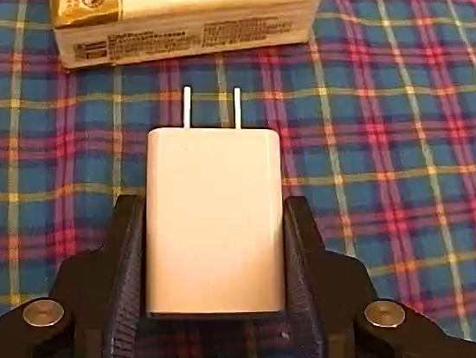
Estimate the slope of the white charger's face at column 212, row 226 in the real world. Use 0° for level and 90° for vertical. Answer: 7 degrees.
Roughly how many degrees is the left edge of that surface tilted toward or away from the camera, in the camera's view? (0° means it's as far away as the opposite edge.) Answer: Toward the camera by 4 degrees.
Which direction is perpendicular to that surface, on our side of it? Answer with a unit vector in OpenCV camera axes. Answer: x=0.11, y=-0.23, z=-0.97
